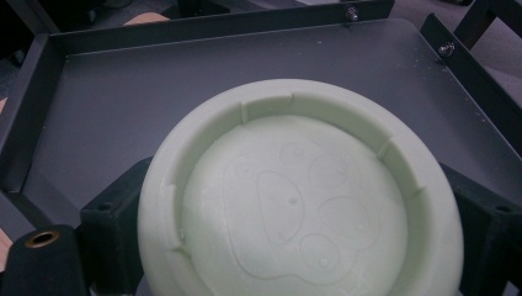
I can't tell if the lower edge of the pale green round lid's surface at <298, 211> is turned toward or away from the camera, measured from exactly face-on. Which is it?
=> toward
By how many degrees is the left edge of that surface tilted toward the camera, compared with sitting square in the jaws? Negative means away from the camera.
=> 1
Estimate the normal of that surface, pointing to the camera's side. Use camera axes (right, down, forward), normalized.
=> x=0.03, y=-0.52, z=-0.86
